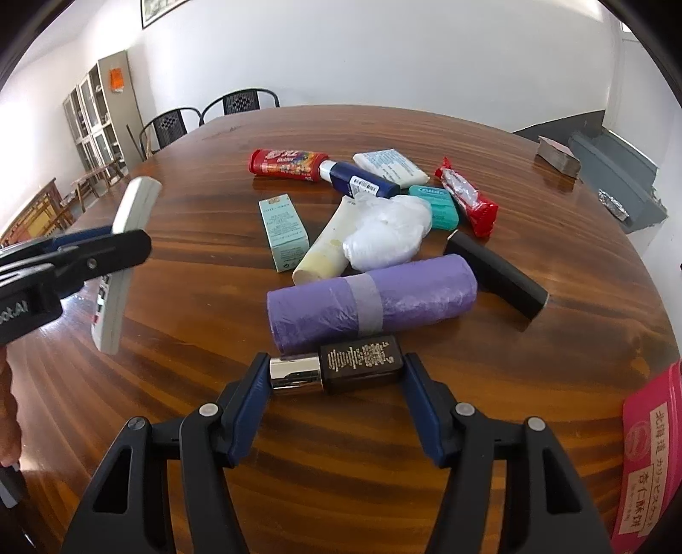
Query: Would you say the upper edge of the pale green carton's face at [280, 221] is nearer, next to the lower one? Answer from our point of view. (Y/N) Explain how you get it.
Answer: Normal (right, down, forward): x=-0.07, y=-0.67, z=-0.74
Result: N
